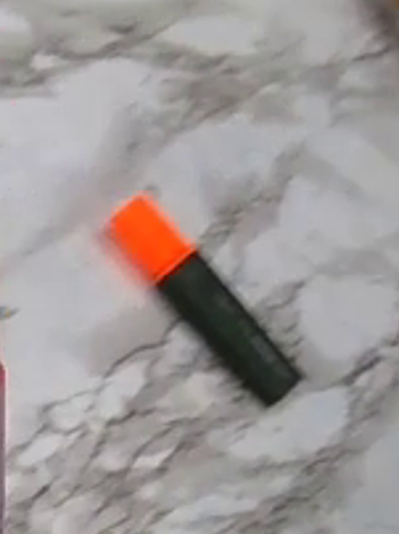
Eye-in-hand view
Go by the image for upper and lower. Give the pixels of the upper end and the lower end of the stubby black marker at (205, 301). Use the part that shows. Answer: (124, 206) and (285, 395)
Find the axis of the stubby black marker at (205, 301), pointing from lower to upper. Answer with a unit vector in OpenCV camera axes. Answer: x=-0.66, y=-0.75, z=0.06
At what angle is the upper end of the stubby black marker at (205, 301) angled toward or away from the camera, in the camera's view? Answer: 2° away from the camera
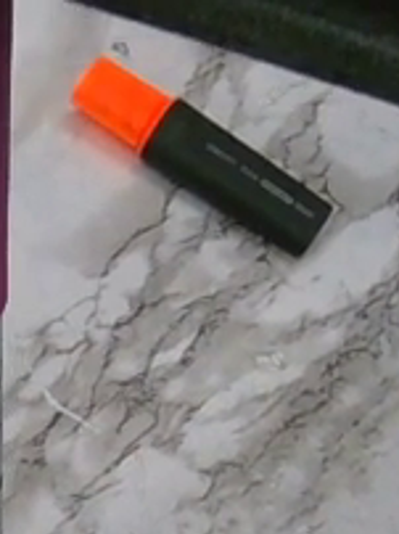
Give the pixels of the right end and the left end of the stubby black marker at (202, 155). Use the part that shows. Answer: (319, 232) and (82, 77)
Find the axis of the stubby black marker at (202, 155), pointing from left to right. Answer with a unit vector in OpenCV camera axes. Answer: x=0.84, y=0.54, z=-0.09
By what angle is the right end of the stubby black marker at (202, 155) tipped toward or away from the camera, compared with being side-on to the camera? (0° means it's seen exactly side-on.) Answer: 8° toward the camera
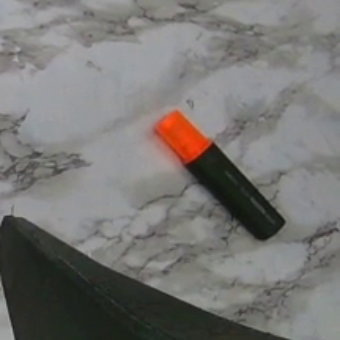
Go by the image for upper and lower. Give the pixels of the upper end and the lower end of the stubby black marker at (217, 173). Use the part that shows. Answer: (165, 117) and (273, 234)
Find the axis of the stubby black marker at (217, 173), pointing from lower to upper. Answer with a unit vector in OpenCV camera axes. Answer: x=-0.63, y=-0.77, z=-0.12
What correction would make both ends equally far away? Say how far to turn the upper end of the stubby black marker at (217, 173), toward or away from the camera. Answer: turn it 10° away from the camera
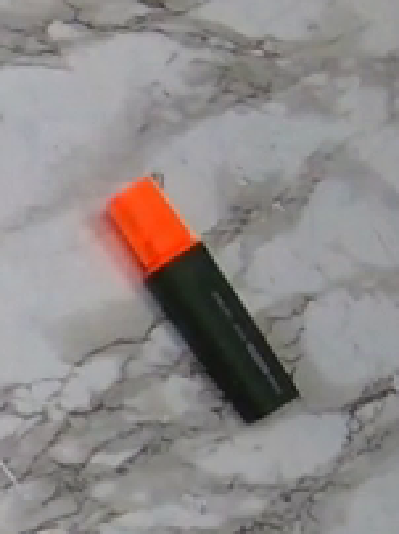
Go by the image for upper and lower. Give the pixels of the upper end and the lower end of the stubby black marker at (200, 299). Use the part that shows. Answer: (126, 189) and (274, 410)
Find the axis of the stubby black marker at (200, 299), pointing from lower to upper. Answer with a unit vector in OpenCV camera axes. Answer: x=-0.56, y=-0.83, z=0.07
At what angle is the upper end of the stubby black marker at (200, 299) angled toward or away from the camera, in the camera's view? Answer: 3° away from the camera
